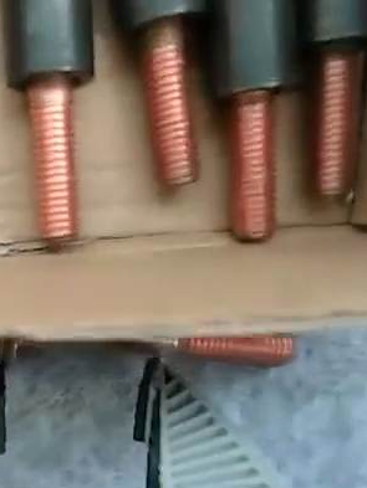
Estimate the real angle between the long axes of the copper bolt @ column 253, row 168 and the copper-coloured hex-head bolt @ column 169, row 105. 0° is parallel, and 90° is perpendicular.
6 degrees
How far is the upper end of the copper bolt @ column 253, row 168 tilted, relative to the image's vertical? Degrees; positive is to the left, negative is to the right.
-1
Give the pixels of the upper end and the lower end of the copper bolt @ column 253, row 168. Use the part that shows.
column 254, row 91 and column 252, row 241
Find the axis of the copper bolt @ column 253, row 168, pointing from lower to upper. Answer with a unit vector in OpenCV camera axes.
[-0.03, -0.98, -0.19]
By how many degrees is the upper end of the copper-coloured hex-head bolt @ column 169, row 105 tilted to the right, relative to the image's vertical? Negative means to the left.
-7
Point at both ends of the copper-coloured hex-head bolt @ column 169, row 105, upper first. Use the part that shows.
column 158, row 20 and column 179, row 185
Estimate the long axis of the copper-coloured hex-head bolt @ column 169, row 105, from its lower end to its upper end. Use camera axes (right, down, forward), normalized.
[-0.13, -0.97, -0.21]
